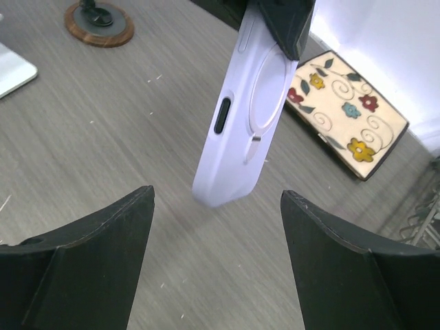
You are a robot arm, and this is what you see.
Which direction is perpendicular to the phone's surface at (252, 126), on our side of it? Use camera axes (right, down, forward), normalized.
(0.81, 0.36, -0.46)

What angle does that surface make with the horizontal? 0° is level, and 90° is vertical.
62 degrees

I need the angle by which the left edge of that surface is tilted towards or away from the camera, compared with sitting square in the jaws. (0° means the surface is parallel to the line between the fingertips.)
towards the camera by 55 degrees

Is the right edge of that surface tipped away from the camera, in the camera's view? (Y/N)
Y

